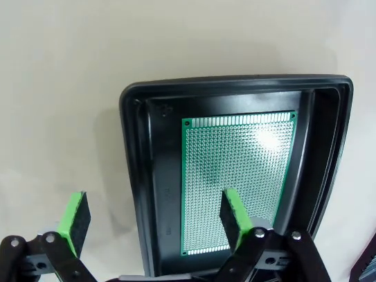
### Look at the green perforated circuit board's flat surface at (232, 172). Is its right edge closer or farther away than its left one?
farther away

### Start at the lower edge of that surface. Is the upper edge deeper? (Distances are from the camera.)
no

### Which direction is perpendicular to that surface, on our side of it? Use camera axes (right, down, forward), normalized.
(0.20, 0.40, -0.89)

